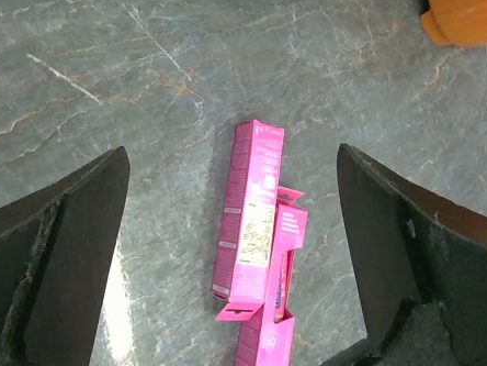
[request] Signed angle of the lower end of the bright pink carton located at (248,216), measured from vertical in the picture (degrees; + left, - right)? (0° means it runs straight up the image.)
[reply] 7
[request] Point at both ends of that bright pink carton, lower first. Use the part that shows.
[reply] (235,322) and (261,121)
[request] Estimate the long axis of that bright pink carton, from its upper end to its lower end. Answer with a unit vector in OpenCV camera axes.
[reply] [-0.14, 0.99, -0.09]
